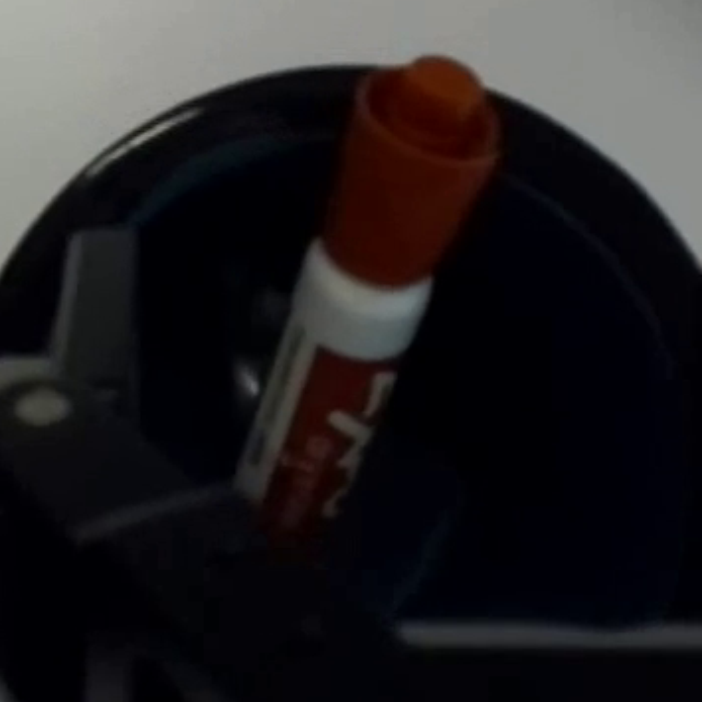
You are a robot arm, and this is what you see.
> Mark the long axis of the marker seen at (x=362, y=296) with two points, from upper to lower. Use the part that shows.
(x=457, y=61) and (x=265, y=535)
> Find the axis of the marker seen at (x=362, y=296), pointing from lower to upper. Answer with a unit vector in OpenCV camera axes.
x=0.29, y=-0.69, z=-0.66
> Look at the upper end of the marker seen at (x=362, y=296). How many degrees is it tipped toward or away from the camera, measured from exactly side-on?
toward the camera by 40 deg
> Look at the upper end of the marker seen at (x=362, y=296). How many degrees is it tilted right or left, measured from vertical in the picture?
right by 22 deg
